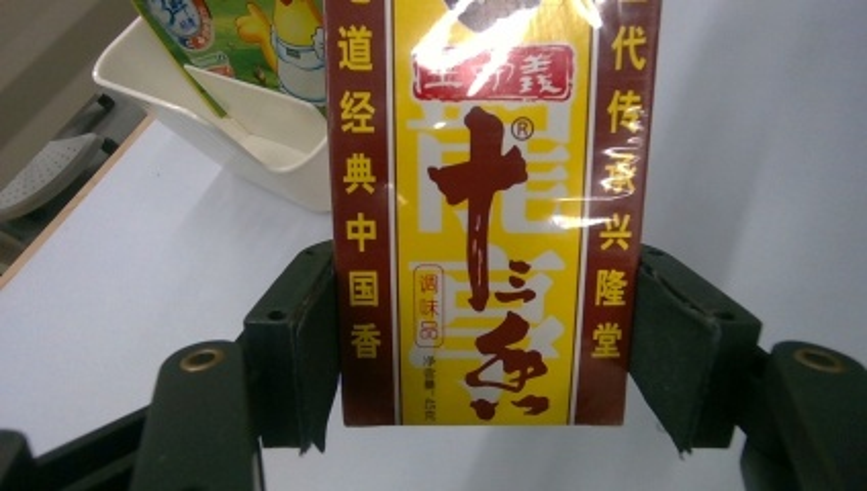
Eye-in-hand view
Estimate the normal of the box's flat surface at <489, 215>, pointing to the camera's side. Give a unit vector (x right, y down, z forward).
[-0.04, 0.18, -0.98]
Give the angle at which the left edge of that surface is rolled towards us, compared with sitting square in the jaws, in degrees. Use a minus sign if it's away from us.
-2
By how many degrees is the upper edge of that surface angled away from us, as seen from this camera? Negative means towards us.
-7
